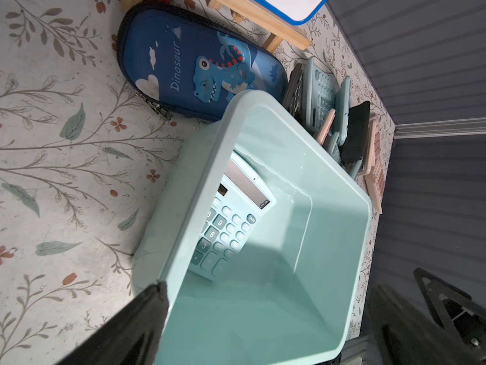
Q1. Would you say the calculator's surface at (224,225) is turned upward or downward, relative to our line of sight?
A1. downward

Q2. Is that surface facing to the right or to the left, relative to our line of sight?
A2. to the right

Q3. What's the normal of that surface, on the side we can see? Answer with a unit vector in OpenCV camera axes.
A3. x=0.51, y=0.20, z=-0.84

